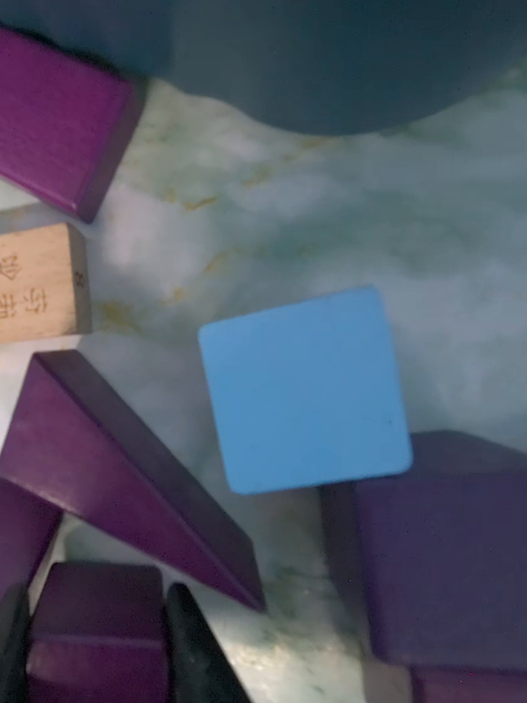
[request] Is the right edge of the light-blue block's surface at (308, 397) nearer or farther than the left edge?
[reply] Farther.
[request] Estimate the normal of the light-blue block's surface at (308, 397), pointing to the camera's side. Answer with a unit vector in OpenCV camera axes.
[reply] [0.16, 0.02, -0.99]
